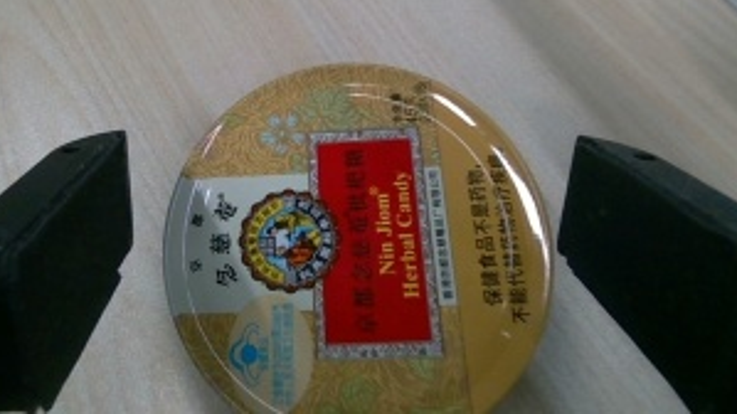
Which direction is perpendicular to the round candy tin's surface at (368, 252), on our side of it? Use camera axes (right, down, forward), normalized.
x=0.05, y=-0.19, z=-0.98

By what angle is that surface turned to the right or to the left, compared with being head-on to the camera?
right by 3 deg

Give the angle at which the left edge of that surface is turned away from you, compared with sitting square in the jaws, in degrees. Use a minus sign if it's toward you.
5

